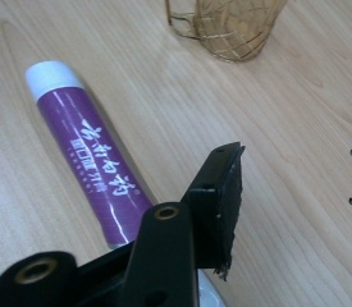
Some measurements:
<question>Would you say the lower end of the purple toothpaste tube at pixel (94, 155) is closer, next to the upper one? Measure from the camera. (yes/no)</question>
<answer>Yes.</answer>
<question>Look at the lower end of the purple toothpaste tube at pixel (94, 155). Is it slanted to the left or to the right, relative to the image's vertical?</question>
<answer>Right.</answer>
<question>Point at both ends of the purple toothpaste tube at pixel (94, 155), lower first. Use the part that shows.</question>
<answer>(140, 235) and (40, 62)</answer>
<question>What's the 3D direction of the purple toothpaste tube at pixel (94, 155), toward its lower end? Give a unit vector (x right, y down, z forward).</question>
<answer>[0.49, 0.82, -0.29]</answer>
